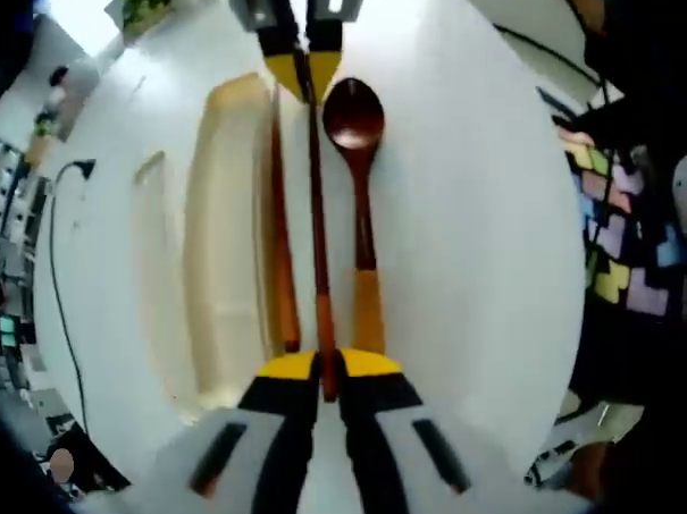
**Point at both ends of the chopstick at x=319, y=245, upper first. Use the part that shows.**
x=311, y=89 and x=330, y=401

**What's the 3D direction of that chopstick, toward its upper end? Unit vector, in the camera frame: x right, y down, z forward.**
x=-0.08, y=-0.98, z=0.17

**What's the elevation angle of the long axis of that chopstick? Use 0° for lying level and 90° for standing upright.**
1 degree.

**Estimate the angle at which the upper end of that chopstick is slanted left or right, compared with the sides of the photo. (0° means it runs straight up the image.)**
4 degrees left.

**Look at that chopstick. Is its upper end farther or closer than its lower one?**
Farther.

